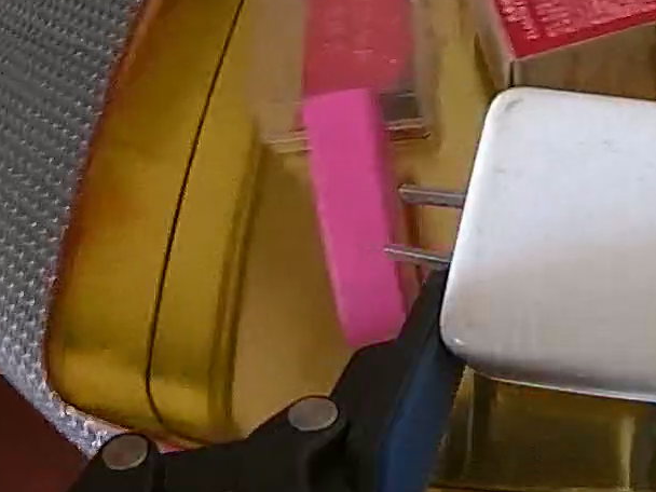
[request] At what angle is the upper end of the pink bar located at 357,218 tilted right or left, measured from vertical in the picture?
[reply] 7 degrees left
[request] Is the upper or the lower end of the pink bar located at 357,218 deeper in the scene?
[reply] The upper end
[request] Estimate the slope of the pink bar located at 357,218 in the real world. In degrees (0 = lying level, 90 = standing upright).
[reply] 3 degrees
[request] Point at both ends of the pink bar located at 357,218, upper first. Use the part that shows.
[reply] 344,90 and 377,345
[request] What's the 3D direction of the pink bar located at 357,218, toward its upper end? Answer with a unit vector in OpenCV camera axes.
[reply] [-0.10, -0.96, 0.25]
